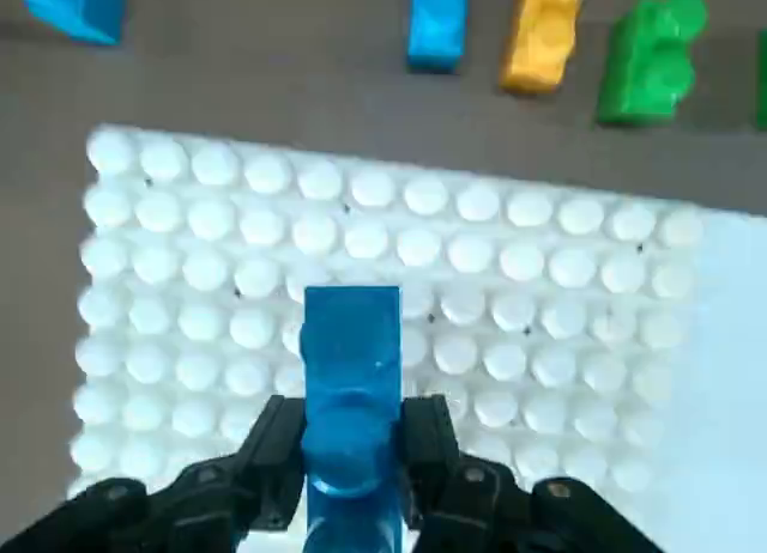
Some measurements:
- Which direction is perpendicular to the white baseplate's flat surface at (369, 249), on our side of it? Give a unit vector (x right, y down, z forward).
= x=-0.01, y=0.14, z=-0.99
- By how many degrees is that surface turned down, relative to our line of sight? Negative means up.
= 5
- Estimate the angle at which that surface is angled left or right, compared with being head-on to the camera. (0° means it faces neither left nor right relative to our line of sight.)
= left by 2°
